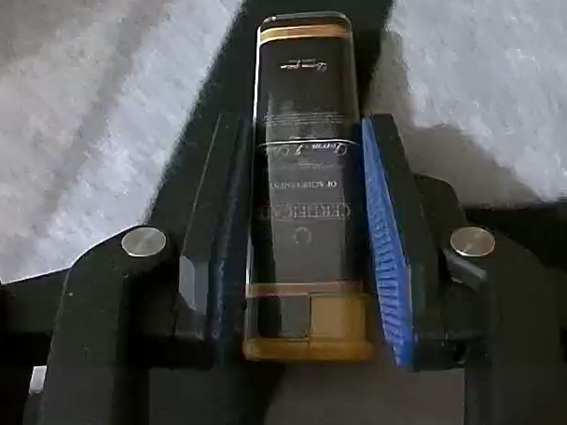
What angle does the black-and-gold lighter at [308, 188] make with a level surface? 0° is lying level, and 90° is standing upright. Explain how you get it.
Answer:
Ends: upper [309, 12]; lower [306, 361]
Axis, lower to upper (right, down, forward): [0.03, -0.95, 0.30]
Up: [-0.08, -0.30, -0.95]
Result: 0 degrees
